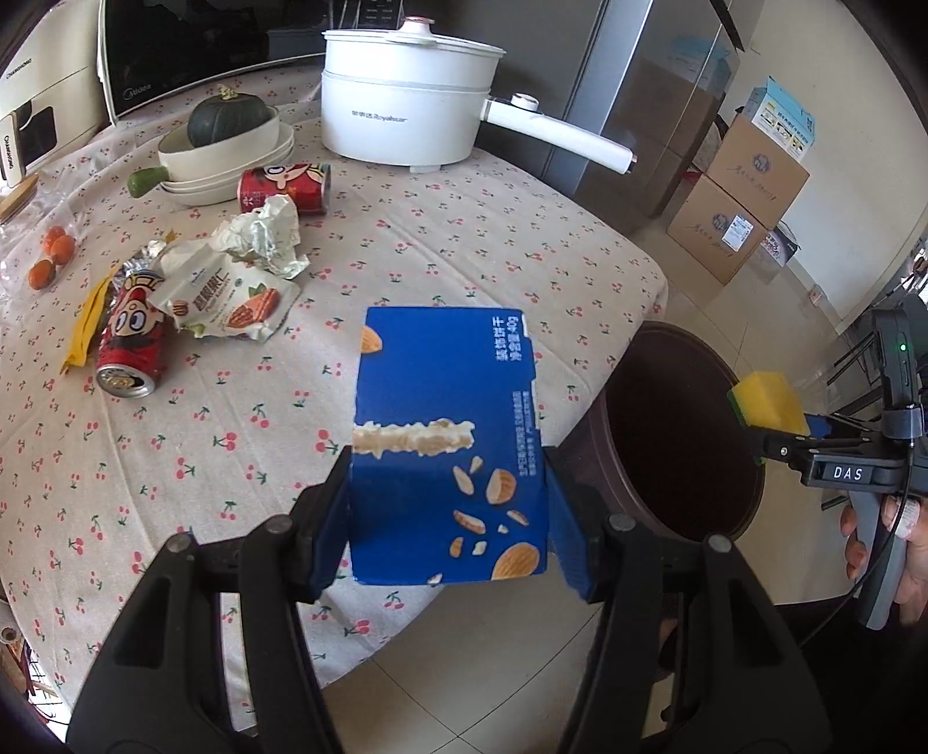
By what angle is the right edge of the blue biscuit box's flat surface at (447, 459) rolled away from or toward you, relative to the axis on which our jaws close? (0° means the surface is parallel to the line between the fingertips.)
Away by 3 deg

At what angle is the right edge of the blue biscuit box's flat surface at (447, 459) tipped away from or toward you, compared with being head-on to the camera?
Away by 3 deg

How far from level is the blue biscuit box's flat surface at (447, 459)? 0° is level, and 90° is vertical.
13 deg

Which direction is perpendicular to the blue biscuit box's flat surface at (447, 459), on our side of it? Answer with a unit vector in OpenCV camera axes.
(0.10, -0.35, -0.93)

